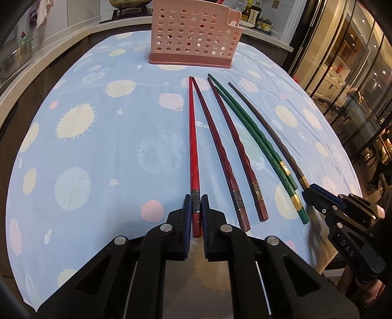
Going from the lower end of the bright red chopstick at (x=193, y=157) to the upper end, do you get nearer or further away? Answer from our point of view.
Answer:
further away
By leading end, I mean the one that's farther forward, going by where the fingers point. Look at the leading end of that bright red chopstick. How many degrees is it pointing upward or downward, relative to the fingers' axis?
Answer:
up by 43 deg
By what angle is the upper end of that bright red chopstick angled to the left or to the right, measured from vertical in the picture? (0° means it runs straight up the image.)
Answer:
left by 3 deg
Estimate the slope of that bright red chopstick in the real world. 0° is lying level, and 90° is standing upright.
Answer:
1 deg
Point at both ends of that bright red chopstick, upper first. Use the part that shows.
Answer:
(x=190, y=76) and (x=197, y=238)
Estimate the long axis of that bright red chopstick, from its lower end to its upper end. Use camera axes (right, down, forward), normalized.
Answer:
x=-0.05, y=-0.85, z=0.53
